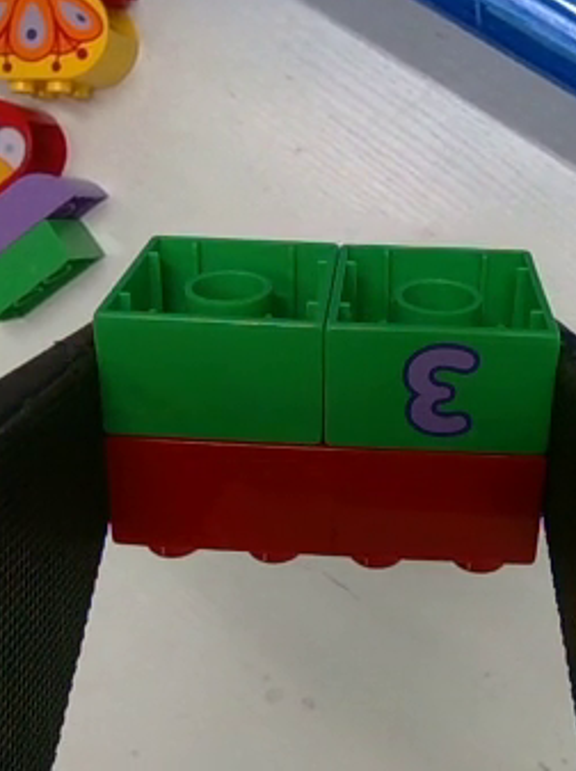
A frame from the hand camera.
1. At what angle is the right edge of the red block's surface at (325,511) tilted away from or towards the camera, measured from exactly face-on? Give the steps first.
Normal (right, down, forward): x=-0.12, y=0.50, z=-0.86
Result: 6° towards
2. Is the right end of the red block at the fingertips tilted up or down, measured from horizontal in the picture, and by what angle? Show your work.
Ends: right (542,516); left (101,491)
Result: 3° down
